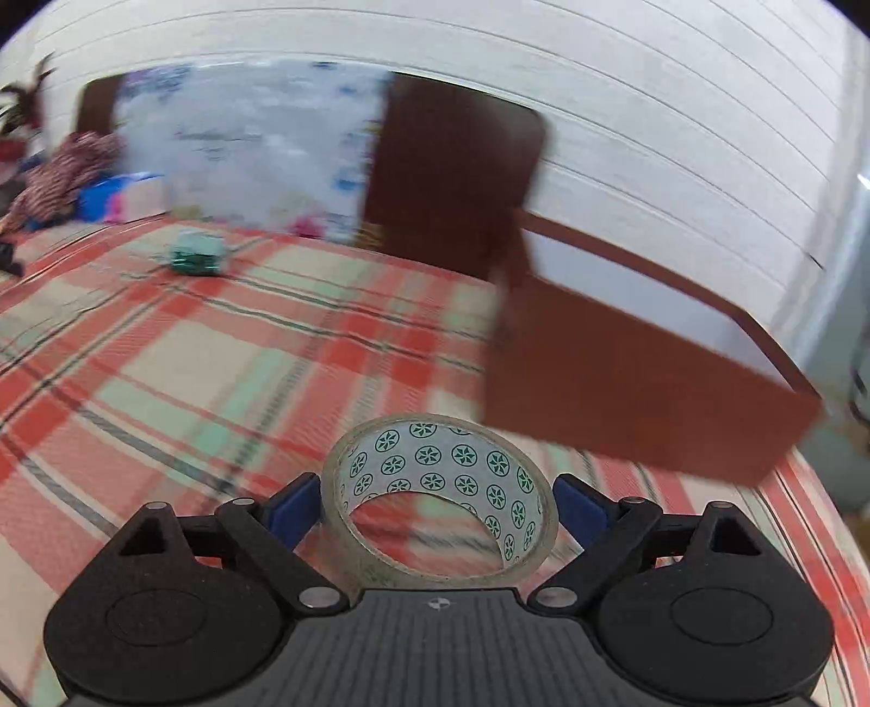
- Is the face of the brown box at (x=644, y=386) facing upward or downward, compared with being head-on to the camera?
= Down.
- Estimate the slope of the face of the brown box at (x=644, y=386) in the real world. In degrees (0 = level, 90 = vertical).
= 84 deg.
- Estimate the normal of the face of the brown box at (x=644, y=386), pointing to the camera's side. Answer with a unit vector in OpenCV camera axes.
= [-0.15, 0.57, -0.81]
